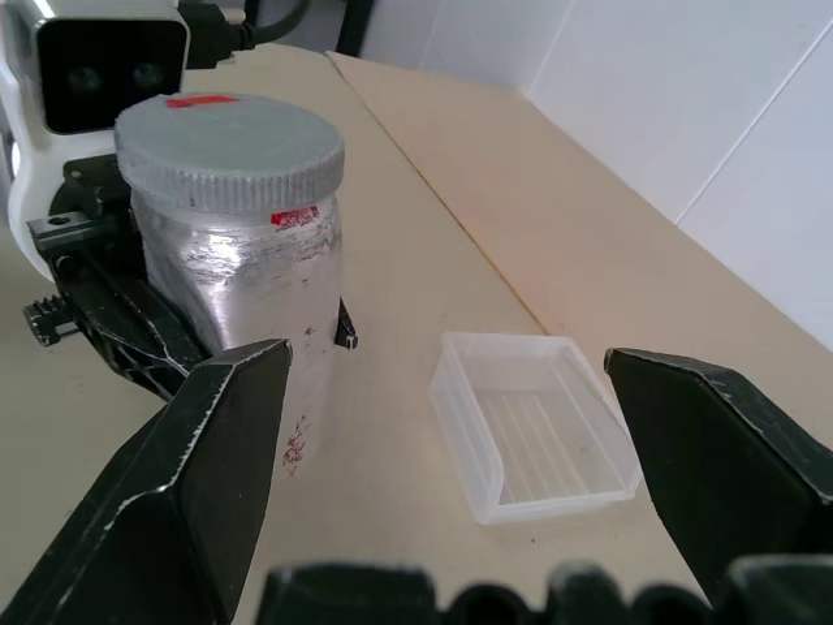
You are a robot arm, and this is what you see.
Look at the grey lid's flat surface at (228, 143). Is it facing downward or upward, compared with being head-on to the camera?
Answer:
Upward
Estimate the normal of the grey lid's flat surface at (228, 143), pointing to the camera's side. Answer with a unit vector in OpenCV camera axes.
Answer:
x=0.18, y=-0.74, z=-0.65
